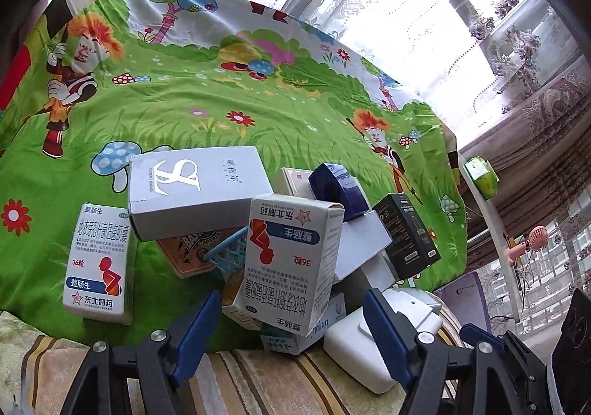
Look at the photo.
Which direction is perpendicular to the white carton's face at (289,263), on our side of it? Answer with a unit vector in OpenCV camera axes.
[-0.37, 0.01, -0.93]
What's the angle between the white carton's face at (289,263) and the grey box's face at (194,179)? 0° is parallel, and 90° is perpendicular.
58°.
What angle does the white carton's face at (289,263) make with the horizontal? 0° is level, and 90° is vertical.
63°.
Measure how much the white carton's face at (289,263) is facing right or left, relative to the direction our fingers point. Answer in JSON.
{"direction": "left", "degrees": 24}
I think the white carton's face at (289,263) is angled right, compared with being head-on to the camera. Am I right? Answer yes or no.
No.
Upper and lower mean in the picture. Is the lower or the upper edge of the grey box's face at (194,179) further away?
Upper.
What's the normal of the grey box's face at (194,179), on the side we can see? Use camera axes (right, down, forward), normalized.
[0.42, -0.50, -0.76]
